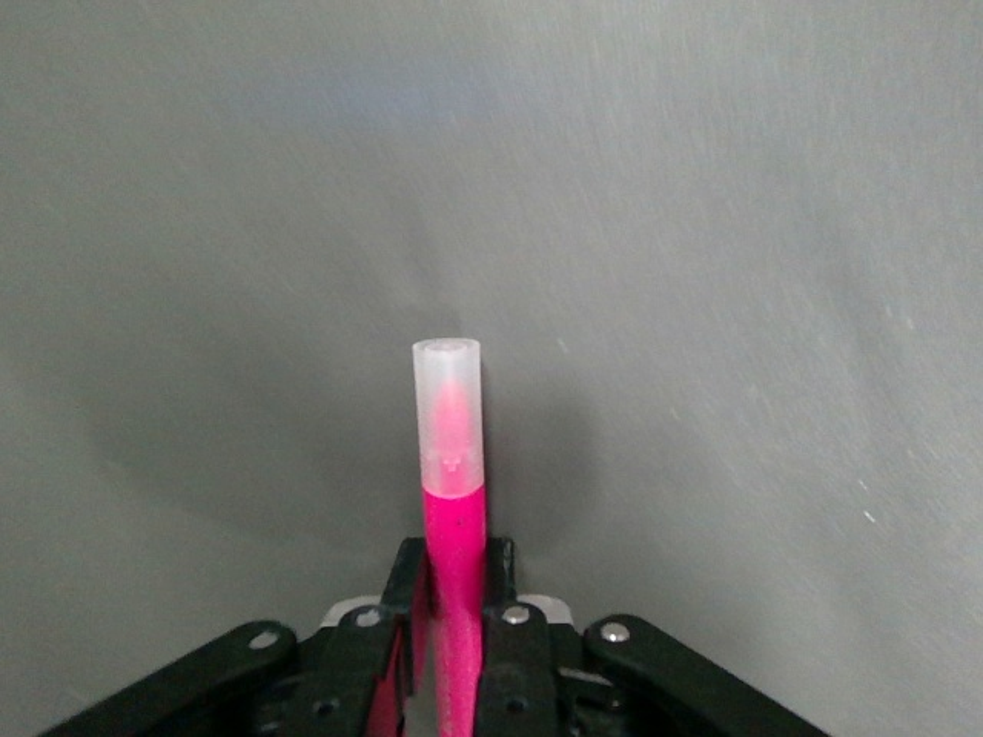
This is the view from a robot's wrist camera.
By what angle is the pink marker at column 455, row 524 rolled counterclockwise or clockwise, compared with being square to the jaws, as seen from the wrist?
0 degrees.
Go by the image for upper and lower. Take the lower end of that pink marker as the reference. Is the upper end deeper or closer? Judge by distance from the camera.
Closer.
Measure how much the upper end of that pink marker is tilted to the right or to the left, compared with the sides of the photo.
2 degrees left.
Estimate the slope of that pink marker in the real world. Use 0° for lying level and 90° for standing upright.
1 degree.
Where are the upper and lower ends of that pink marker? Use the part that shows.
column 449, row 339 and column 462, row 736
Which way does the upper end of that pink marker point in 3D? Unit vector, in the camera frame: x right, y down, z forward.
(-0.02, -0.99, -0.17)
